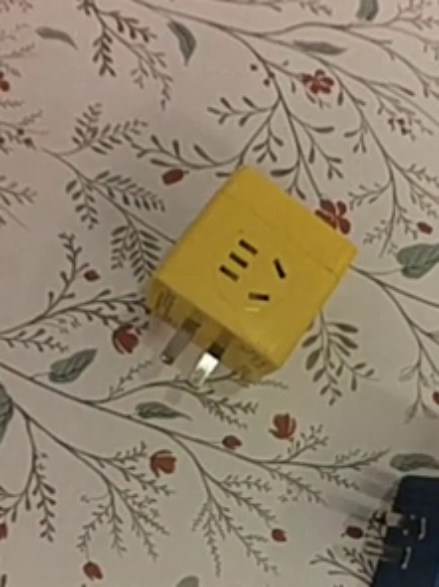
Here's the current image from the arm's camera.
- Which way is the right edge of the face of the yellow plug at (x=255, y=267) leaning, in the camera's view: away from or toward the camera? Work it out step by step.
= Normal (right, down, forward): x=0.15, y=-0.23, z=-0.96
Result: Away.
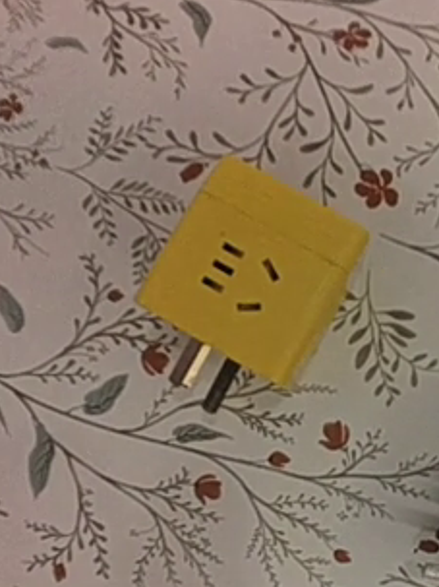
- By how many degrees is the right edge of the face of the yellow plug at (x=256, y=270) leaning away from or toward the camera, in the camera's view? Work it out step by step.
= Normal (right, down, forward): x=-0.17, y=-0.17, z=-0.97
Result: 7 degrees toward.
